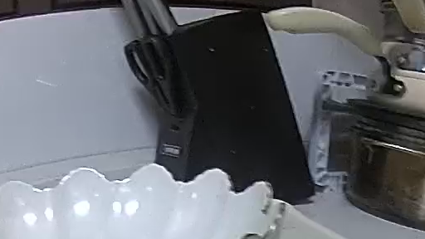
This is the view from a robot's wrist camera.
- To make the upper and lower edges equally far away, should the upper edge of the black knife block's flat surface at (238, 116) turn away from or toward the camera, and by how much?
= Turn it 5° away from the camera.
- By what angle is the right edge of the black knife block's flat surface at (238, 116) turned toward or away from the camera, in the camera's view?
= 30° away from the camera.
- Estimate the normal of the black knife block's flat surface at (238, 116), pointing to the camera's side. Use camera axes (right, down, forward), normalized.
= x=0.45, y=0.07, z=-0.89
